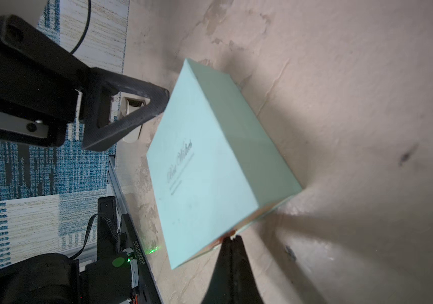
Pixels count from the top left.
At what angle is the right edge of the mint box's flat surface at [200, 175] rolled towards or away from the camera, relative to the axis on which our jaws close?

46° towards

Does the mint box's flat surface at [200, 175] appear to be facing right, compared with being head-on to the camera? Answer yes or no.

no

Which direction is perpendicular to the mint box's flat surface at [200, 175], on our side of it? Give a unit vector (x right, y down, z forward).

x=-0.77, y=-0.02, z=-0.63

